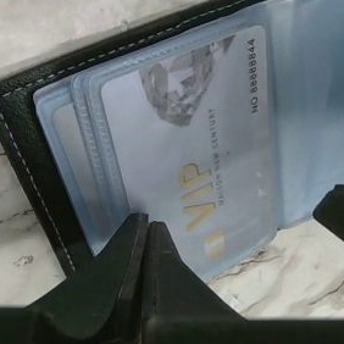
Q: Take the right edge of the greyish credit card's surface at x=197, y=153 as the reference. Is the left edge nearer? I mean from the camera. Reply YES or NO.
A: YES
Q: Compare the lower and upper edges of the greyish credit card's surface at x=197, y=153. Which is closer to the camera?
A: Upper.
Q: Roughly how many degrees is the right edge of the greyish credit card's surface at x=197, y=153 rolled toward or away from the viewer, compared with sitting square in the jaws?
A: 28° away.
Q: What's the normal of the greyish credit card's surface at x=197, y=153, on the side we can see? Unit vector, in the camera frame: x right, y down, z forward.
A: [0.48, 0.45, -0.75]
